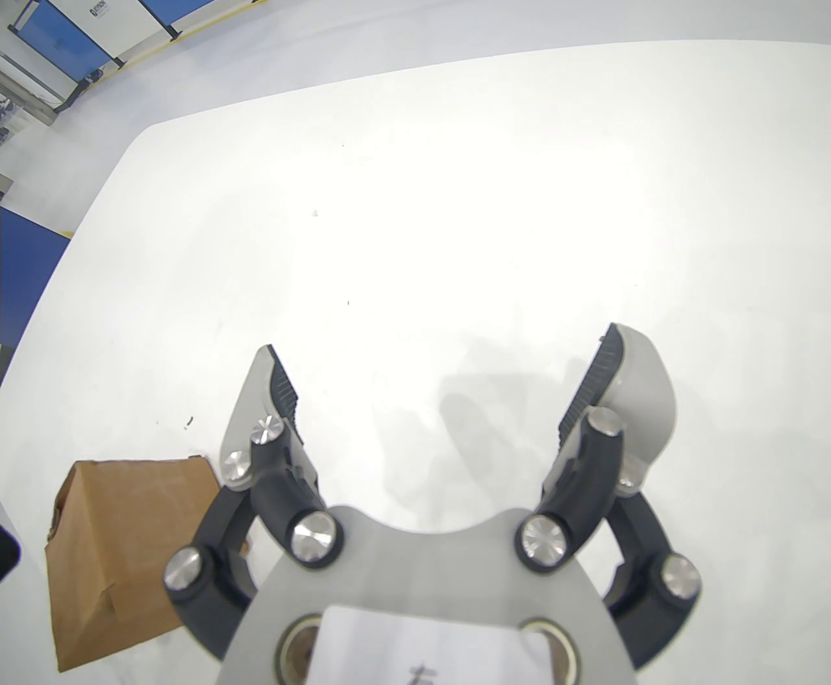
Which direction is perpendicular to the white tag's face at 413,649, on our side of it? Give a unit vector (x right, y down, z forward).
x=0.01, y=-0.73, z=-0.68

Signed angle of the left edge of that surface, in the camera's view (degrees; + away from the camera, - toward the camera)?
0

